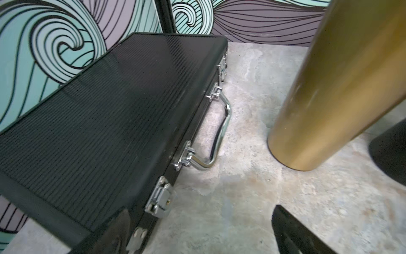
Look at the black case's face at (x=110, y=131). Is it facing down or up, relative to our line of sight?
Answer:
up
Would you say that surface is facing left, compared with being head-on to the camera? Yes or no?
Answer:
yes
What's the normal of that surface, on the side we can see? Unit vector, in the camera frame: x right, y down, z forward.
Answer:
(-0.09, -0.62, -0.78)
